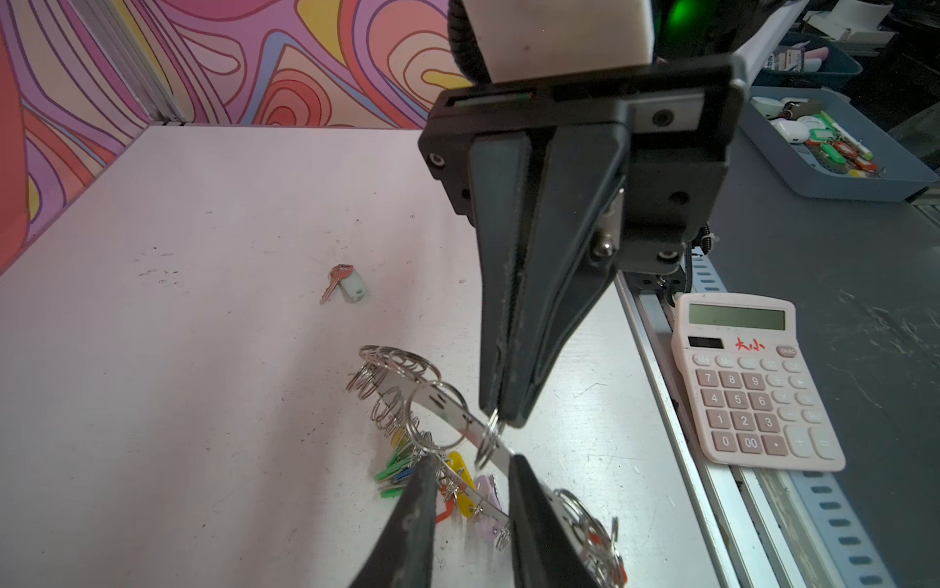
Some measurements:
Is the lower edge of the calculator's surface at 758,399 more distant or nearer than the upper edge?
Nearer.
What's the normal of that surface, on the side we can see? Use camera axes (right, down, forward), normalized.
[0.02, -0.48, -0.88]
